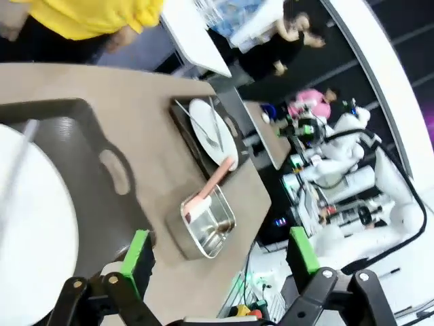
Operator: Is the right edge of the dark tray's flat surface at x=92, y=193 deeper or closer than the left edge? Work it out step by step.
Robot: Normal (right, down, forward): x=0.81, y=-0.41, z=-0.43
Result: Deeper.
